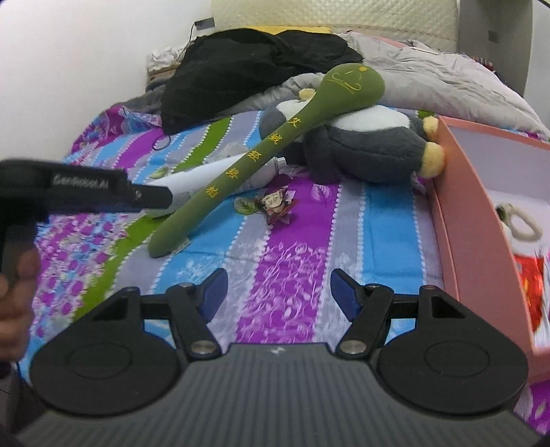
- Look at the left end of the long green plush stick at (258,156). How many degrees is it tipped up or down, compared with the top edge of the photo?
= down by 39°
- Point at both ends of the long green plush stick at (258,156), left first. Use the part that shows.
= (149,254) and (375,69)
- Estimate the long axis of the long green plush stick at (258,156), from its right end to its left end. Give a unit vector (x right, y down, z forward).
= (-0.75, 0.66, -0.06)
